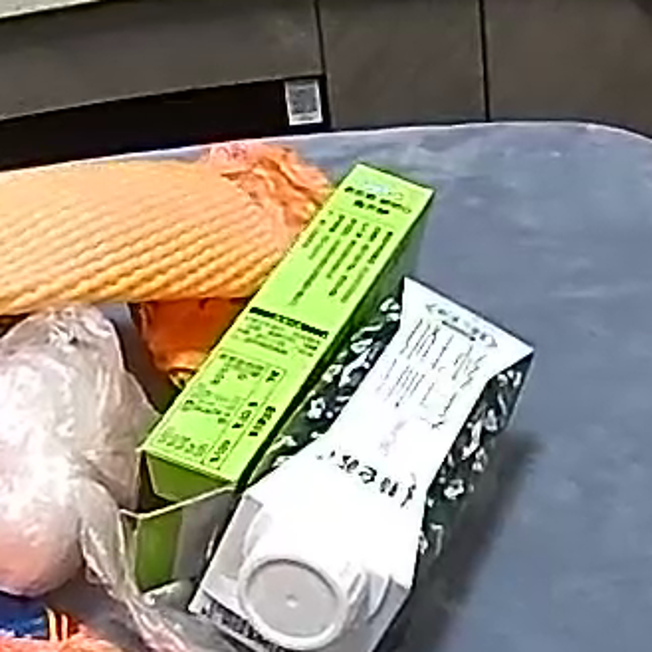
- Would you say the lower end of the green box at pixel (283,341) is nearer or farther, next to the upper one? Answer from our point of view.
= Nearer.
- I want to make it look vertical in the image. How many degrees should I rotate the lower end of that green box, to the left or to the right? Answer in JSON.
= {"turn": "right", "degrees": 37}
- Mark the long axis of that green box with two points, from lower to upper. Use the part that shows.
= (158,509) and (410,174)
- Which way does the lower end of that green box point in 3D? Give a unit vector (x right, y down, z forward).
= [-0.42, 0.59, -0.69]
